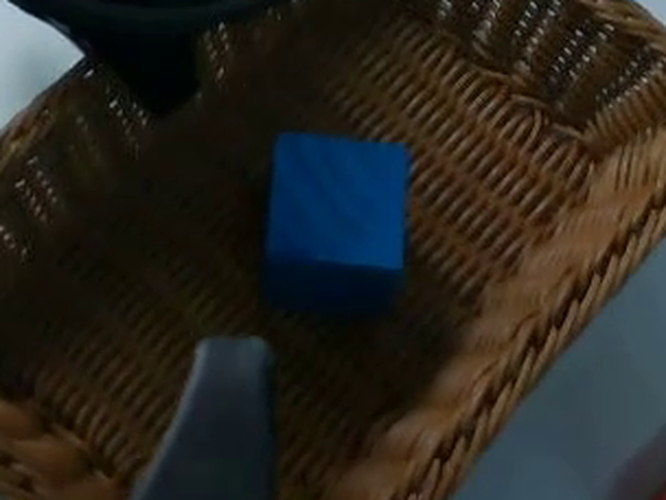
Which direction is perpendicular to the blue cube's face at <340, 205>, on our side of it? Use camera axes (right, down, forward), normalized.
[0.11, -0.35, -0.93]
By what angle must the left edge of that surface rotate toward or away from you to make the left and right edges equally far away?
turn it away from me by 7°
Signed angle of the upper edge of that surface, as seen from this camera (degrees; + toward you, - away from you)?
-23
